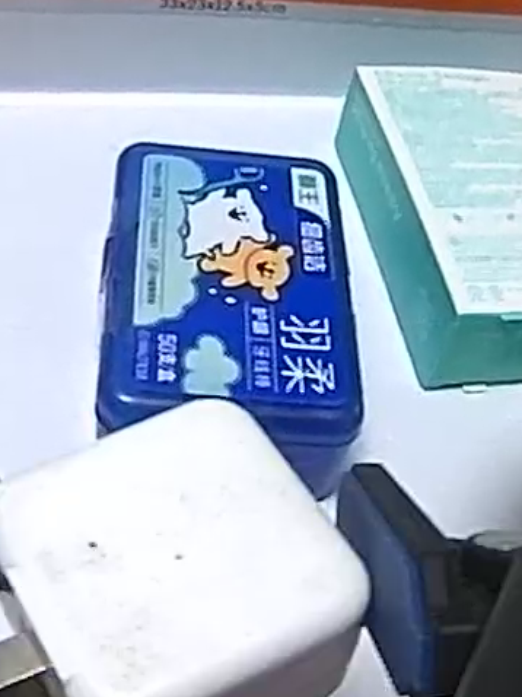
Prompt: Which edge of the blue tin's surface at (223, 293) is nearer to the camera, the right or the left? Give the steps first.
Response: Normal (right, down, forward): (0.13, -0.64, -0.76)
Result: the left edge

